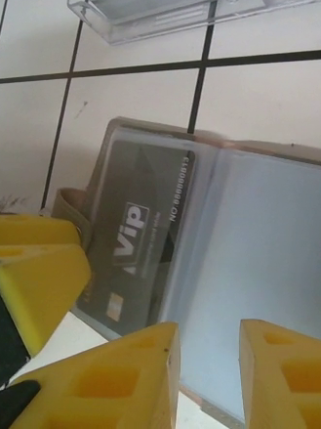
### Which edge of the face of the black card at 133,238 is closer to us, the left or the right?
the right edge

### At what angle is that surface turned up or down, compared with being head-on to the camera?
5° up

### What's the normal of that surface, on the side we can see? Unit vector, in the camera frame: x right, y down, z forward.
x=-0.64, y=-0.11, z=-0.76

